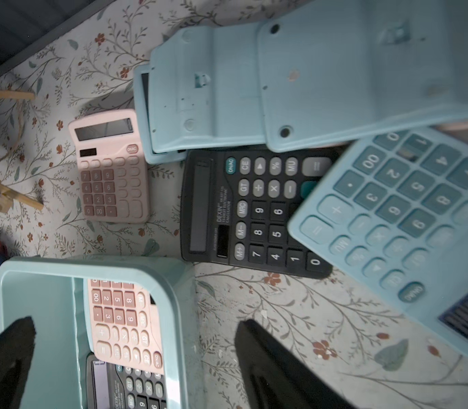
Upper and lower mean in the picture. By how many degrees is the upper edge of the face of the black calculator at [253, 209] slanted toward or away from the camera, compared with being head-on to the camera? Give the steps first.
Normal (right, down, forward): (0.02, 0.03, -1.00)
Result: toward the camera by 3 degrees

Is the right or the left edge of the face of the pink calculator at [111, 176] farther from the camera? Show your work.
Normal (right, down, forward): (-0.11, 0.17, -0.98)
Result: the left edge

